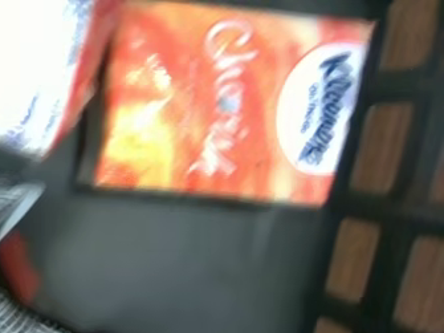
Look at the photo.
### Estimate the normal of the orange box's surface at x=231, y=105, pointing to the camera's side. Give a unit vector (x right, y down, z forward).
x=0.48, y=0.04, z=-0.88

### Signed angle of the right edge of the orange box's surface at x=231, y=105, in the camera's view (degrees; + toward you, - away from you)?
-30

